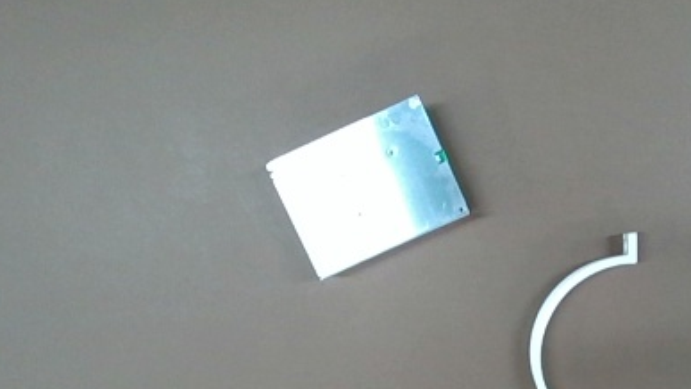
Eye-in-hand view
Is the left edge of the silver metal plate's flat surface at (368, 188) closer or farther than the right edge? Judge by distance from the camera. farther
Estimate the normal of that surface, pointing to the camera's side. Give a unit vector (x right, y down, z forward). x=-0.18, y=-0.02, z=-0.98
